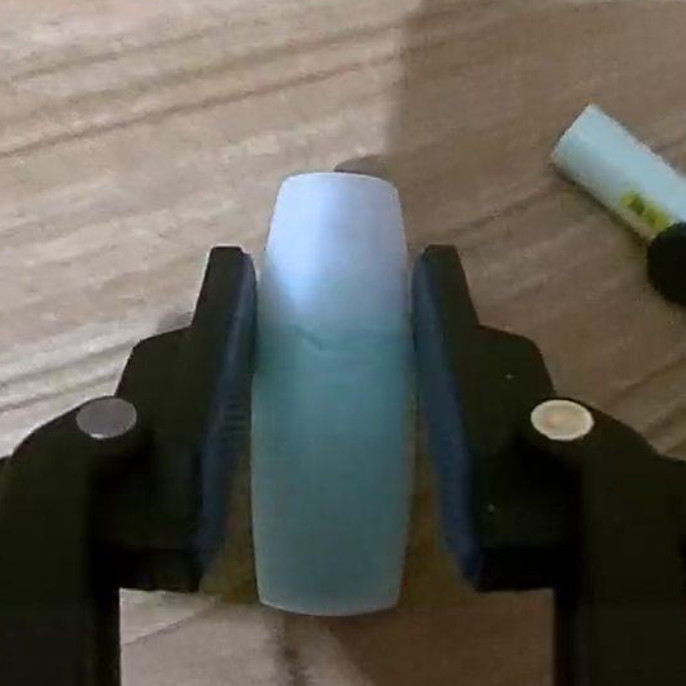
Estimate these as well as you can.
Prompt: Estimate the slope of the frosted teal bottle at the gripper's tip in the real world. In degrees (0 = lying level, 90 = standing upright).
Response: 10°

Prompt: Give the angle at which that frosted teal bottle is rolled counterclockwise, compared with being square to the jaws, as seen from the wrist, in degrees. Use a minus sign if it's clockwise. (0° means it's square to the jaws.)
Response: 0

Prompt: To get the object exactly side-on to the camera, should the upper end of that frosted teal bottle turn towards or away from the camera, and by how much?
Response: turn it 6° towards the camera

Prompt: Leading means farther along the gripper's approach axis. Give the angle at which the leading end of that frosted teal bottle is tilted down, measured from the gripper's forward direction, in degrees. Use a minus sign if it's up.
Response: -46

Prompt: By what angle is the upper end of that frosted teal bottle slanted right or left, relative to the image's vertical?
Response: 0°

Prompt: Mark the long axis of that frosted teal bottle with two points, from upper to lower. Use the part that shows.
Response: (337,173) and (336,614)

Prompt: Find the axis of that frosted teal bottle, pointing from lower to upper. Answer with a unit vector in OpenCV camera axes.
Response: (0.00, -0.99, 0.16)

